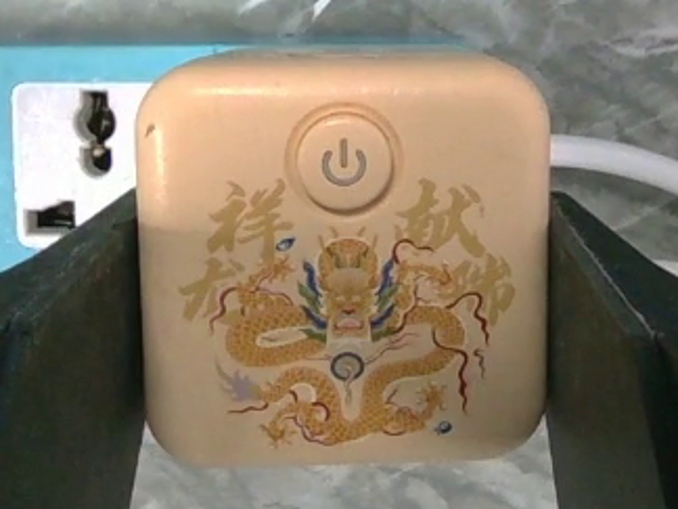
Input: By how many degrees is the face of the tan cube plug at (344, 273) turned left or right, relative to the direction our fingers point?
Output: 5° right
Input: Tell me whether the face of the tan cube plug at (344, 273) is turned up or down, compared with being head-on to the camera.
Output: down
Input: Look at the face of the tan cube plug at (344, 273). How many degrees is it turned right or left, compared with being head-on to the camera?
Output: 0°
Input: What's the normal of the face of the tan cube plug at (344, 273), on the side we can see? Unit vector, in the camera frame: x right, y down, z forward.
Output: (-0.01, 0.25, -0.97)
